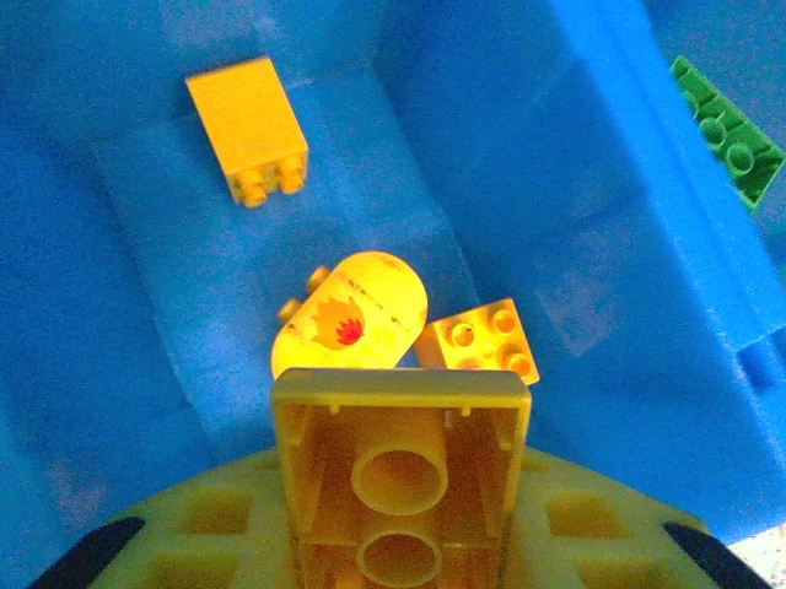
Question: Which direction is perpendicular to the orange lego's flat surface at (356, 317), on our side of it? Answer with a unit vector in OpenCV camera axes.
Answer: [0.13, -0.14, -0.98]

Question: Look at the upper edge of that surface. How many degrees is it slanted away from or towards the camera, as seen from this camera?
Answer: 5 degrees away.

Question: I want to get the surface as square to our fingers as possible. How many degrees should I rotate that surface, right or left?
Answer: Turn it 10 degrees left.

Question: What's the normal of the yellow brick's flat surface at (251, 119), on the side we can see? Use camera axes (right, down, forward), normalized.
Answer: [0.17, -0.14, -0.97]

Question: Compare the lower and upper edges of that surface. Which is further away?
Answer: Upper.

